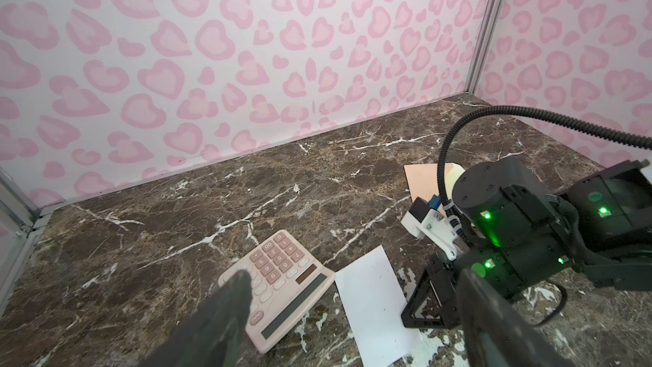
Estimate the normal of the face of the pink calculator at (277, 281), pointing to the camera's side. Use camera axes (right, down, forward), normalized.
[-0.13, -0.77, -0.63]
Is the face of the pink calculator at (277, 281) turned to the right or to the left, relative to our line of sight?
Left.
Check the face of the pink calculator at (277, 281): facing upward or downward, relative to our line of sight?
Up.
